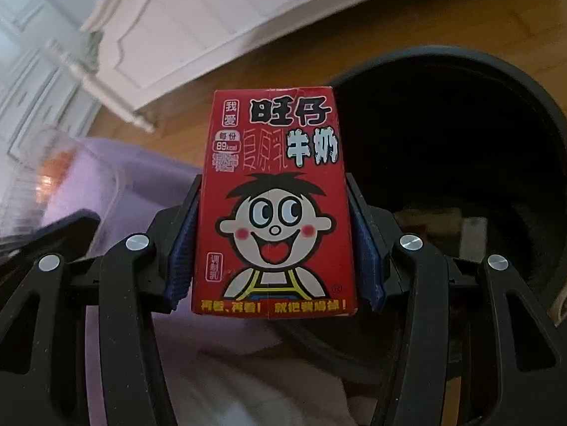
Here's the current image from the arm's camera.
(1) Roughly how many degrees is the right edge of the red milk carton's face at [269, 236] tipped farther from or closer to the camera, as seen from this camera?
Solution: 3° closer.
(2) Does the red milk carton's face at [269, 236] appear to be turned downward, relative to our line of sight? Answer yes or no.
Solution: No.
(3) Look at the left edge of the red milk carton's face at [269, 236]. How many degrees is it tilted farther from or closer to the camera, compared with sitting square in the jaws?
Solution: 3° farther.
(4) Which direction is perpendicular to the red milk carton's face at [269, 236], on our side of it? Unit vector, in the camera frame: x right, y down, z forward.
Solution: x=-0.01, y=-0.24, z=-0.97
